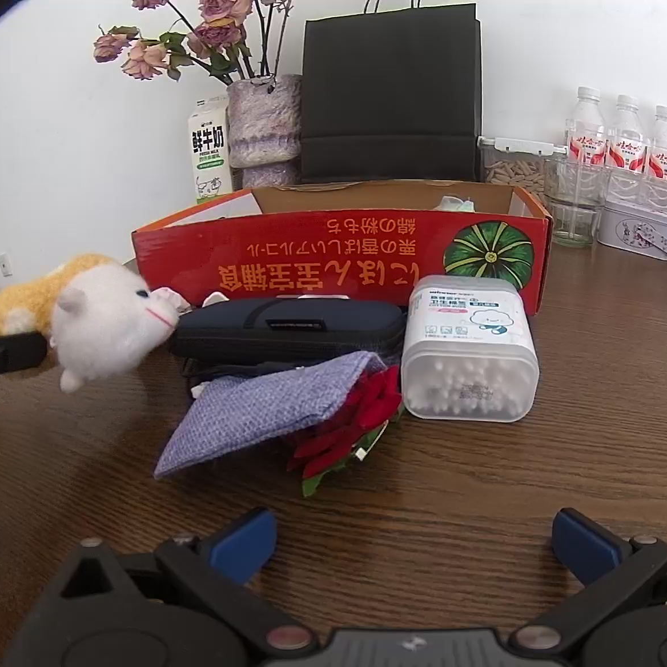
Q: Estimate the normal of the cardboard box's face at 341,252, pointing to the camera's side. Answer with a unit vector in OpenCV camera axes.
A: (-0.27, 0.47, -0.84)
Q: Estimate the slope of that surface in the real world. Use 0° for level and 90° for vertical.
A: 89 degrees
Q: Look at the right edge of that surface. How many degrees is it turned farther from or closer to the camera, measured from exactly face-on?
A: 16 degrees closer to the camera
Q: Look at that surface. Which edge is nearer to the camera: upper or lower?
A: The upper edge
